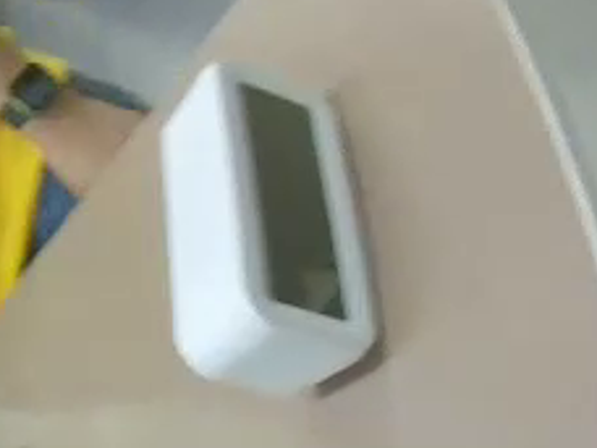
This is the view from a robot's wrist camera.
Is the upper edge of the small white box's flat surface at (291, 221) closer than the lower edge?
No
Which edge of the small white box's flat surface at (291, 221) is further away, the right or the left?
The right edge
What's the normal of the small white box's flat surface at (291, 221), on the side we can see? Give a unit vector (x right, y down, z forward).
(0.60, -0.48, -0.64)
